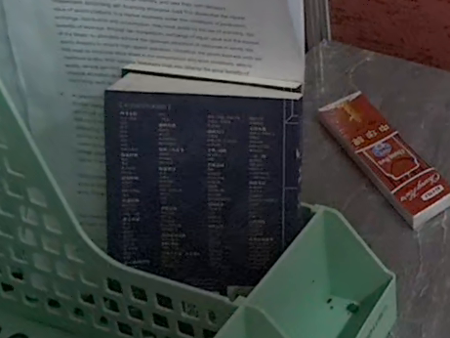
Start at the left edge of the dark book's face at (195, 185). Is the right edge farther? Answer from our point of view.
No
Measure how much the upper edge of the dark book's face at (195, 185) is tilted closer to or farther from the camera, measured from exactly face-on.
32 deg closer to the camera
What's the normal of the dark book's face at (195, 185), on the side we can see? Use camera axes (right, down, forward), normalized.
(-0.38, 0.47, -0.80)
